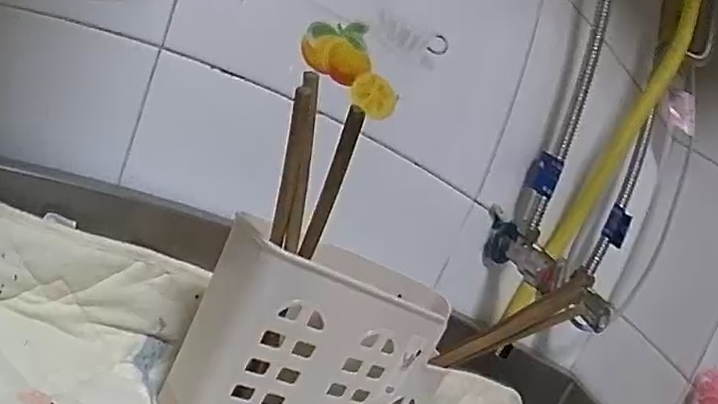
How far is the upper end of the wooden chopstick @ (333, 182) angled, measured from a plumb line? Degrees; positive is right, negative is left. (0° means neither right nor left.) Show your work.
Ends: upper (359, 107); lower (304, 256)
Axis, lower to upper (right, down, forward): (0.37, -0.79, -0.50)
Up: (0.45, -0.89, -0.09)
Result: -3

